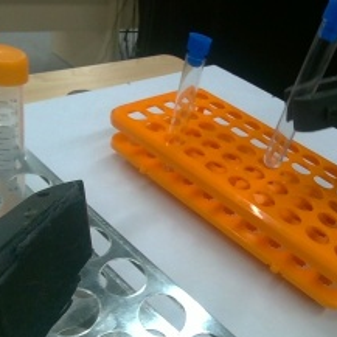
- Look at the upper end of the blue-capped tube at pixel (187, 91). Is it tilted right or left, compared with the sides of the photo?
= Right.
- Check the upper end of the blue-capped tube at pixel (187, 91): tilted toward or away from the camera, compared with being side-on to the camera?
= Toward the camera.
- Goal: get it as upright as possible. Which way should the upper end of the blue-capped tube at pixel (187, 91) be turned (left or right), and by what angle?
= Turn it left by 3 degrees.
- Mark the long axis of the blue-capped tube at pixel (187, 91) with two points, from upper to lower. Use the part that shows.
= (202, 34) and (173, 143)
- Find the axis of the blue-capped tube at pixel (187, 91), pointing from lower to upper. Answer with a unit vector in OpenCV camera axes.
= [0.21, -0.78, -0.58]
